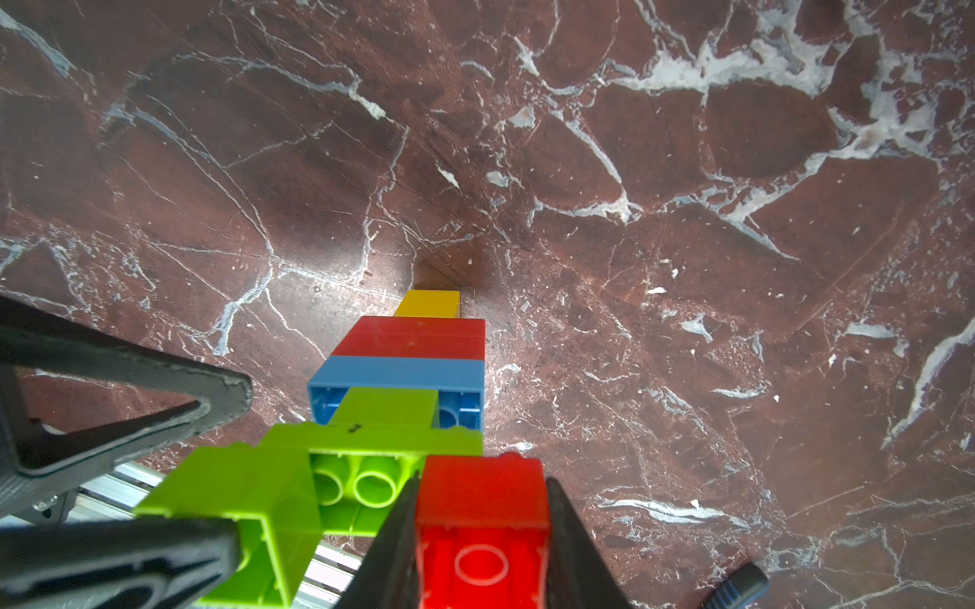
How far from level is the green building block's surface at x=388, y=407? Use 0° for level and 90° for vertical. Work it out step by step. Normal (right, down, forward): x=0.02, y=-0.92, z=-0.40
Up: x=0.02, y=0.37, z=-0.93
Result: 88°
